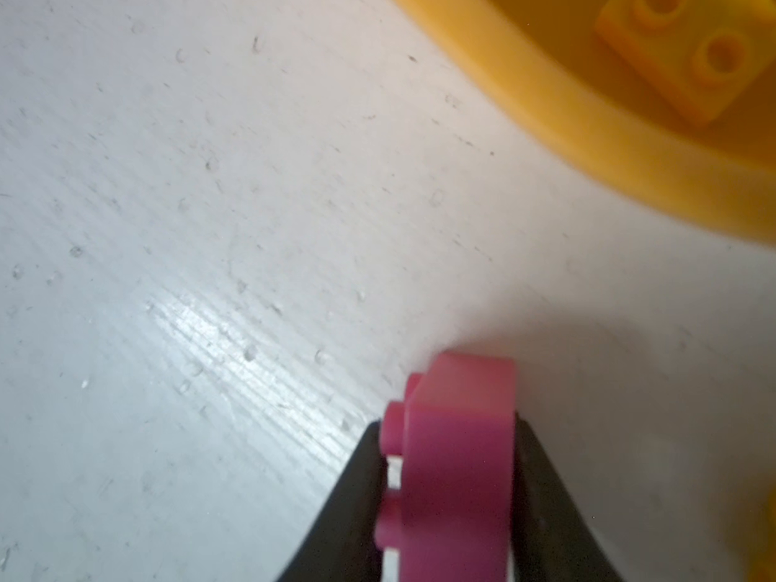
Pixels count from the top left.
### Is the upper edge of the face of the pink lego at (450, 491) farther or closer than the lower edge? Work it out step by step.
Normal (right, down, forward): [-0.18, 0.18, -0.97]
Result: closer

